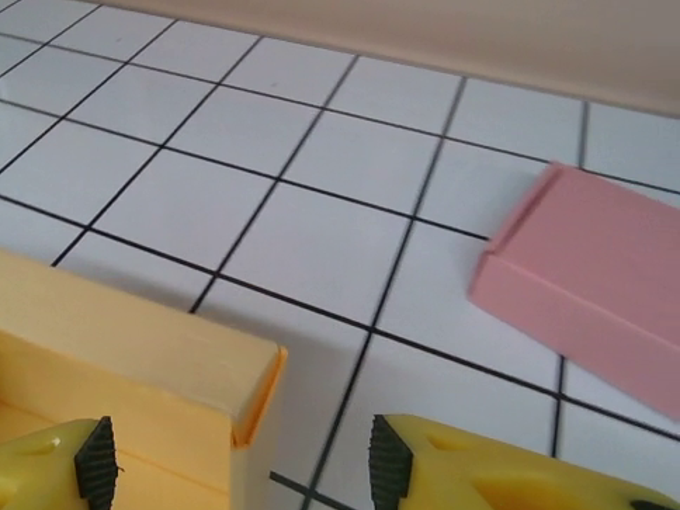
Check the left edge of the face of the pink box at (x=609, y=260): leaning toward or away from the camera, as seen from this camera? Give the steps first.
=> Normal (right, down, forward): [0.09, -0.67, -0.74]
Result: toward
